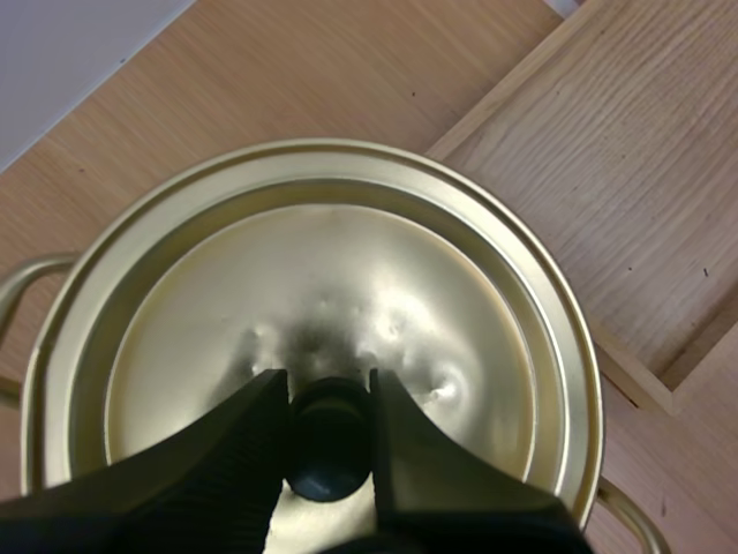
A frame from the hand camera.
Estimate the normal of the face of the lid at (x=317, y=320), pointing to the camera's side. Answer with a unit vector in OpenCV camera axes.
x=0.04, y=-0.02, z=-1.00
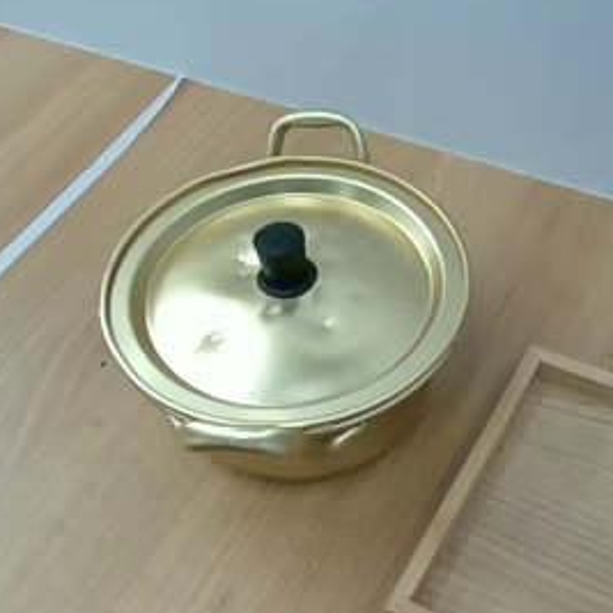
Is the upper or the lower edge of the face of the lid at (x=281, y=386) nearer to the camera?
The lower edge.
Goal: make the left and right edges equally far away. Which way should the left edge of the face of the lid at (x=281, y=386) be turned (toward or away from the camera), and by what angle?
Turn it 10 degrees toward the camera.
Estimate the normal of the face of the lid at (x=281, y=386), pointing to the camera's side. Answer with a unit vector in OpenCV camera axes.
x=-0.11, y=-0.69, z=-0.71
